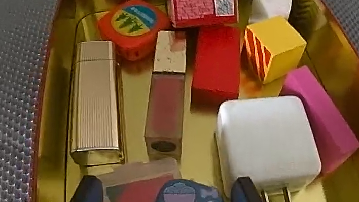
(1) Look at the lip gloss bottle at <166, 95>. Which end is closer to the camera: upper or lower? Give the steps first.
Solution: Ends: upper <171, 30>; lower <161, 160>
Axis, lower to upper (right, down, forward): (0.04, -0.88, 0.48)
Result: the lower end
